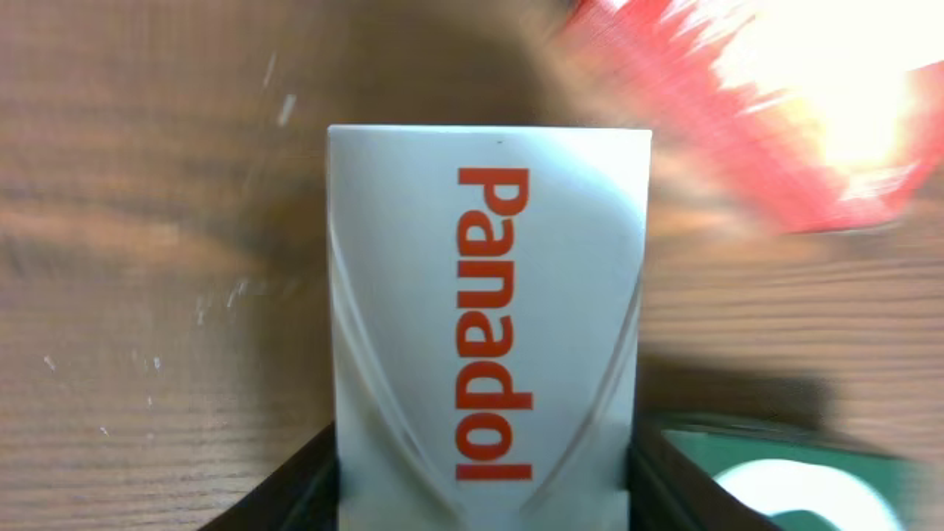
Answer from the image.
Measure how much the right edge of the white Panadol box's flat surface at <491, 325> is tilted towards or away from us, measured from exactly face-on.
5 degrees away from us
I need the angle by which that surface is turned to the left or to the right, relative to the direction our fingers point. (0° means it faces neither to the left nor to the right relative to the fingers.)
3 degrees to the right
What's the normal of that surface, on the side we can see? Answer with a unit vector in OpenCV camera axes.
(0.04, 0.07, -1.00)
